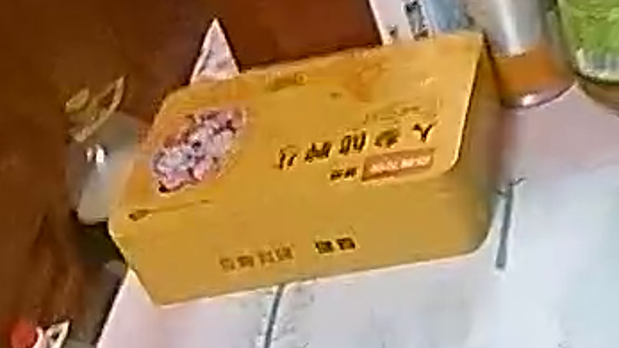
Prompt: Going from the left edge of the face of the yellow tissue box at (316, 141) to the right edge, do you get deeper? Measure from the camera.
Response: No.

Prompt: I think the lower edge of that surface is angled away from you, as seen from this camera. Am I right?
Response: No.

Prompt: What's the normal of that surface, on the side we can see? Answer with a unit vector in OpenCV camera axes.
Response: (-0.37, -0.72, -0.59)

